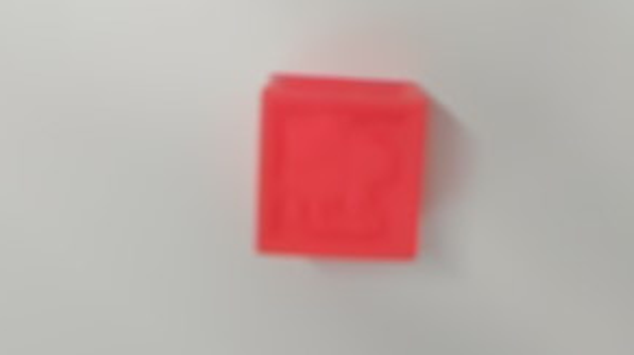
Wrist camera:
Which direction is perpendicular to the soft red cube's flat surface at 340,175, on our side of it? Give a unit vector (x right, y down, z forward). (-0.04, 0.09, -1.00)
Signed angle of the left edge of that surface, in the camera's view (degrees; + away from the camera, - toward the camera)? 1
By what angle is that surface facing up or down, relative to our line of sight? 5° down
